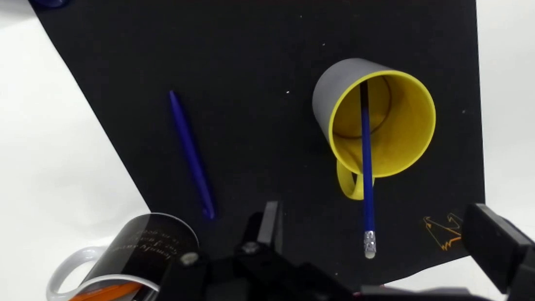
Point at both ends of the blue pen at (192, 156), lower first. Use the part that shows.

(213, 219) and (170, 90)

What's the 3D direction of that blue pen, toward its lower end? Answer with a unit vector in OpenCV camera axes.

(0.20, 0.91, 0.35)

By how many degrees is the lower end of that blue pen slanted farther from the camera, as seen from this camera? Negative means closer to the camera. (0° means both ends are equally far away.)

19

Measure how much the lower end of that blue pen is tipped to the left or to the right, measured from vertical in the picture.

19 deg right

